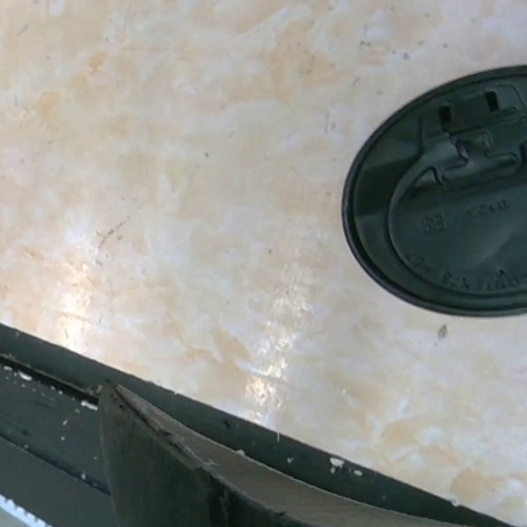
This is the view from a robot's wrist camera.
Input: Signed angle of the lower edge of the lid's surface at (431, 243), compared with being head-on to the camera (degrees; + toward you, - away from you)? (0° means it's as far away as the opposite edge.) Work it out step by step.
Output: Normal (right, down, forward): (-0.31, 0.11, -0.94)
Result: -5
